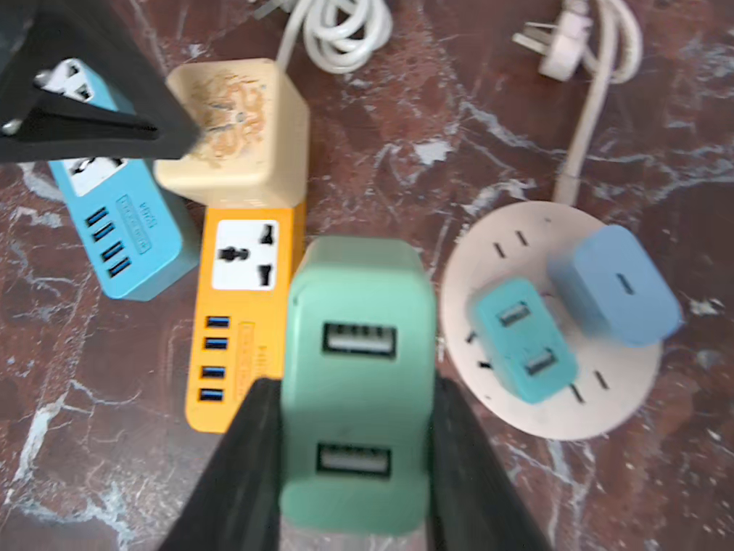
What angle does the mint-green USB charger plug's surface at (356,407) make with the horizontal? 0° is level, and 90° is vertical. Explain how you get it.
Normal (right, down, forward): [-0.01, 0.20, -0.98]
Up: [-0.09, -0.05, -0.99]
Result: 15°

